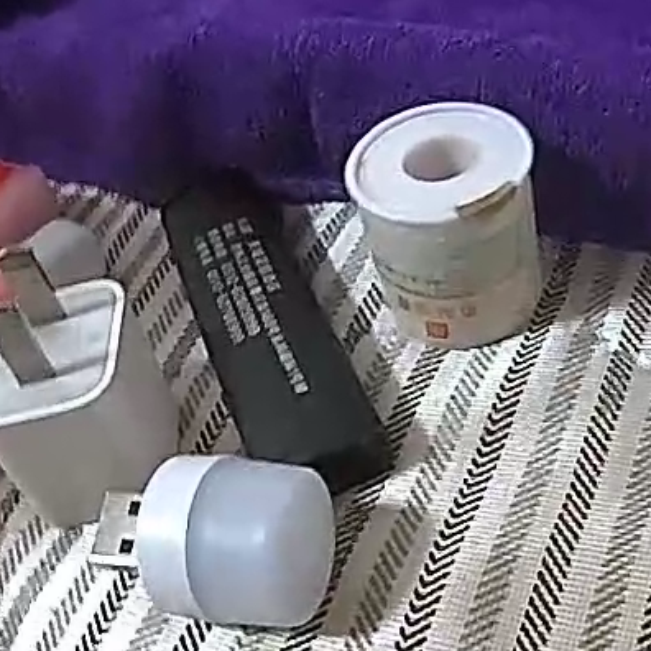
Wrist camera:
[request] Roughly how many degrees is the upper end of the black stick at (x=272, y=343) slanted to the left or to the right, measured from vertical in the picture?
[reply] to the left by 26 degrees
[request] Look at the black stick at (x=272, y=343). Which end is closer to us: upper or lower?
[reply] the lower end
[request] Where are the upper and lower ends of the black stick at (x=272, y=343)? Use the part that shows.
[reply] (x=198, y=185) and (x=350, y=500)
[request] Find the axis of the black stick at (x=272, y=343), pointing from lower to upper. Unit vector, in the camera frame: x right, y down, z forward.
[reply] x=-0.34, y=-0.61, z=0.71
